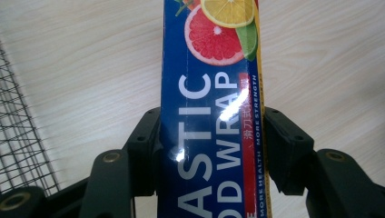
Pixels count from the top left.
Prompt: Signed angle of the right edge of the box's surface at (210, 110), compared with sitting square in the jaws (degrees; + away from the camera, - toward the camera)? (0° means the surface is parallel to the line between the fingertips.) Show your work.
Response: Normal (right, down, forward): (0.07, -0.23, -0.97)
Line between the fingertips: (1.00, 0.00, 0.00)
Result: 4

